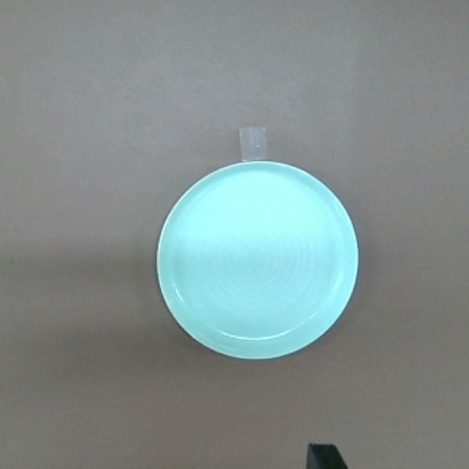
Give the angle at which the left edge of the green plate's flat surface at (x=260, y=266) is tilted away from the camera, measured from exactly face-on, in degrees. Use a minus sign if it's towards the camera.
-7
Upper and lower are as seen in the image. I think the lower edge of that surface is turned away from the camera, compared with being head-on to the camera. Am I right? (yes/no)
Yes.
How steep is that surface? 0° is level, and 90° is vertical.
1 deg.
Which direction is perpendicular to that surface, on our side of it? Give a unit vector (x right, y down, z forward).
(0.07, 0.12, -0.99)
